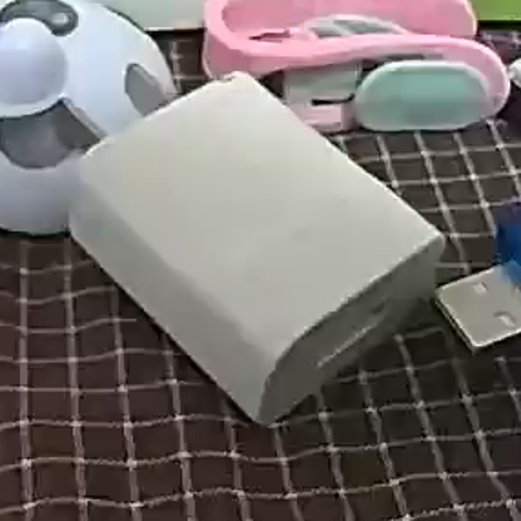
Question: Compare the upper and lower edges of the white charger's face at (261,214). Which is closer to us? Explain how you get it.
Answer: Normal (right, down, forward): x=0.07, y=-0.62, z=-0.78
Result: The lower edge.

